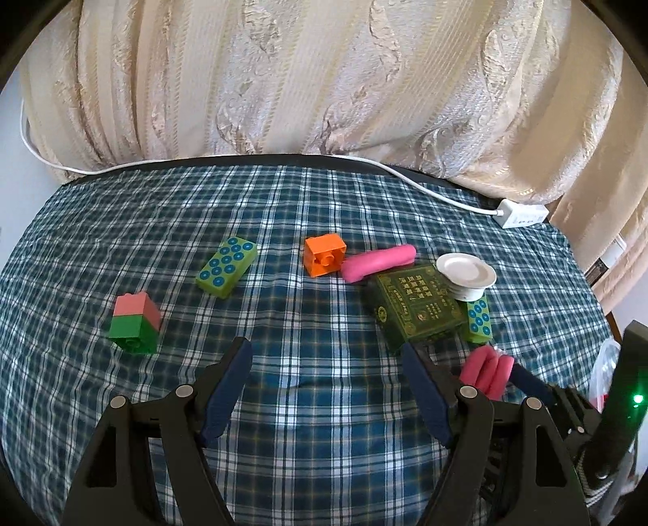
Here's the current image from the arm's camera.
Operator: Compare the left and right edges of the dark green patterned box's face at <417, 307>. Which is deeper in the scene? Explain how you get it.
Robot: Normal (right, down, forward): [0.11, -0.67, -0.73]
Result: right
